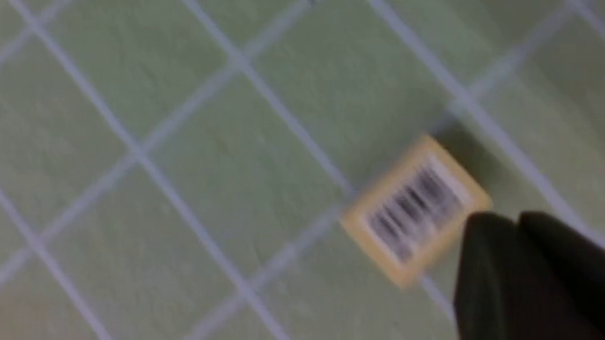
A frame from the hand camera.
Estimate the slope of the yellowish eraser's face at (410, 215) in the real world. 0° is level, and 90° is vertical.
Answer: 2°
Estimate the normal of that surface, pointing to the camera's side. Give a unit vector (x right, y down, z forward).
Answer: (-0.06, 0.06, -1.00)
